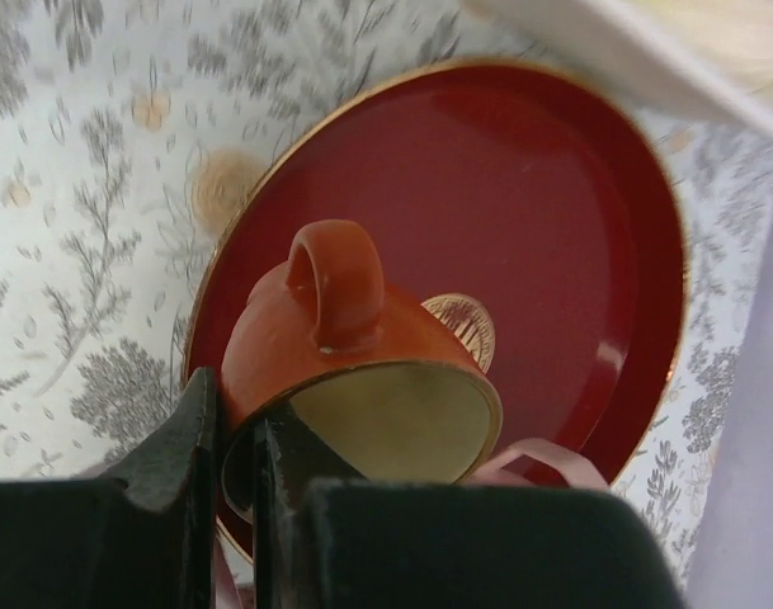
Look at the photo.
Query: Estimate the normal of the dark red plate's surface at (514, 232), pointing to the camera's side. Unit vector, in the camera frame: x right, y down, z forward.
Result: x=0.50, y=0.25, z=-0.83
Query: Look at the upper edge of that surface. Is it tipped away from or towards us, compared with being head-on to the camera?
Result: towards
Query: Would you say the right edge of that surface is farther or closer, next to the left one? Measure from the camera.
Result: farther
